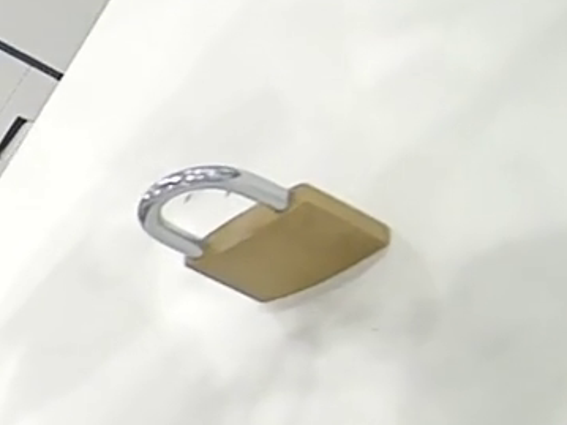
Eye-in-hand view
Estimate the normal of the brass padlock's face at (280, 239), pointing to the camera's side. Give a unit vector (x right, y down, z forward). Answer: (-0.08, 0.69, -0.72)
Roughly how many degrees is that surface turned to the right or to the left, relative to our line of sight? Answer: left by 7 degrees
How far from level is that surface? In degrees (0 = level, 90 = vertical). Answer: 81 degrees
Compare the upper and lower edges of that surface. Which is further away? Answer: lower
